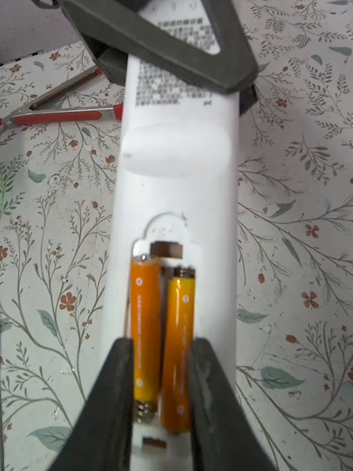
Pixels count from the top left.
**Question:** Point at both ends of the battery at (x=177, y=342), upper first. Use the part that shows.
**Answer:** (x=181, y=266) and (x=171, y=432)

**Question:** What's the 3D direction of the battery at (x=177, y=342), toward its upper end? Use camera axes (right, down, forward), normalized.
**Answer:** (0.08, -0.99, 0.15)

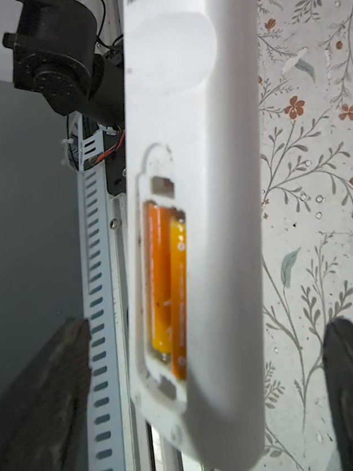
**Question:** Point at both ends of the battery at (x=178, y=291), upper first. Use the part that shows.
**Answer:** (x=177, y=214) and (x=179, y=379)

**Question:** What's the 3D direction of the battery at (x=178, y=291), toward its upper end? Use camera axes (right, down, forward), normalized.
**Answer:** (-0.02, -0.96, -0.26)

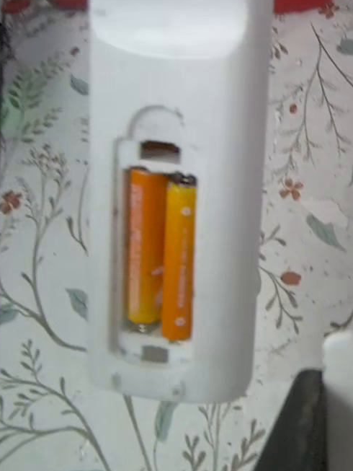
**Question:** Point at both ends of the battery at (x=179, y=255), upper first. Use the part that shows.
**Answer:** (x=182, y=174) and (x=175, y=341)

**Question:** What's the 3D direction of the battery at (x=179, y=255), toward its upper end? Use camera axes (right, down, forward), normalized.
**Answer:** (0.01, -0.95, -0.32)

